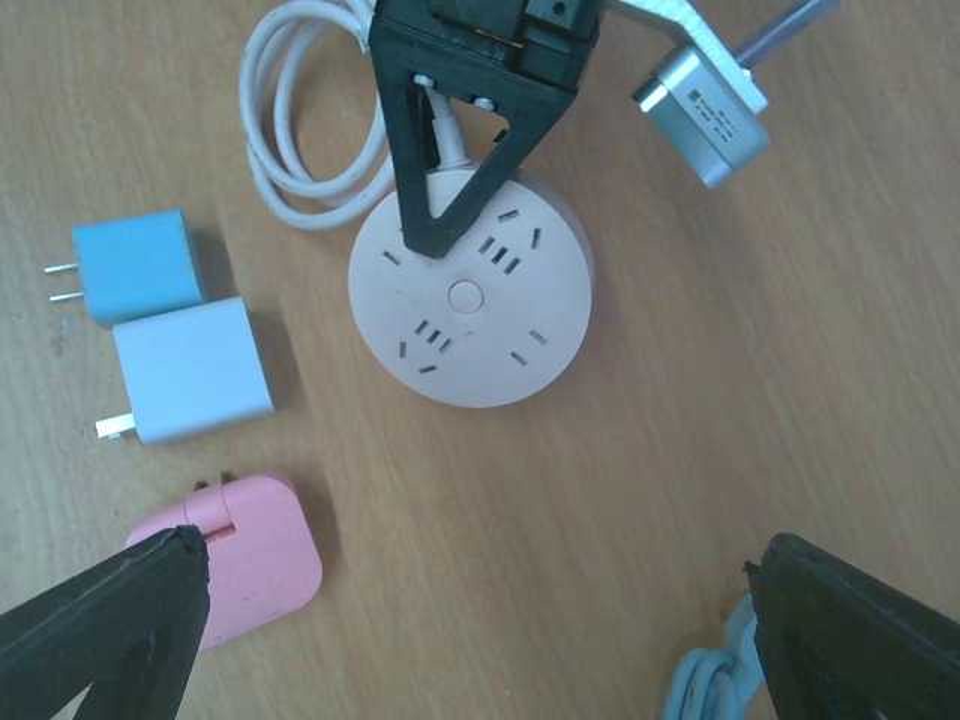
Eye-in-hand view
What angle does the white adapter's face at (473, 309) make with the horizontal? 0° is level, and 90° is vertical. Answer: 41 degrees.
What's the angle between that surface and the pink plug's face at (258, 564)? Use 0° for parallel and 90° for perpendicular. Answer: 37 degrees.
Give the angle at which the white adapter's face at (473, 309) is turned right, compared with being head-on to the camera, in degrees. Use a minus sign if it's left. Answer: -13
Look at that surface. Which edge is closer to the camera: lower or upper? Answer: Upper.
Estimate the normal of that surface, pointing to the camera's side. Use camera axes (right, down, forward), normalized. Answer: [-0.20, 0.34, -0.92]
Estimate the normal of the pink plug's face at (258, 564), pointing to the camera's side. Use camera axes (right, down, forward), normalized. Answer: [0.34, 0.03, -0.94]
